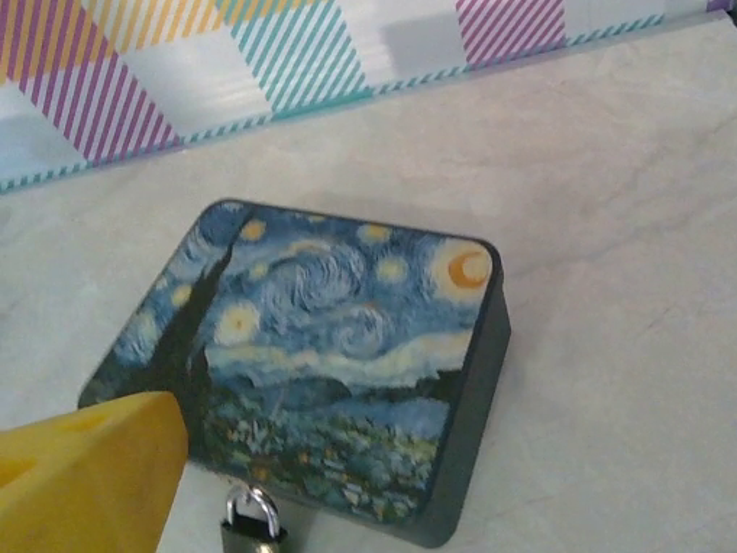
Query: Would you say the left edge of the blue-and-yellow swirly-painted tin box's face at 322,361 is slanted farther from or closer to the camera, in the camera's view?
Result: farther
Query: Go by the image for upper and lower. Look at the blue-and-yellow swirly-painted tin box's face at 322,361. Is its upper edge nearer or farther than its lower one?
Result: farther
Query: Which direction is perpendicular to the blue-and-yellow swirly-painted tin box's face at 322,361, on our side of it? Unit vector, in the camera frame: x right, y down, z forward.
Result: (-0.29, -0.51, -0.81)
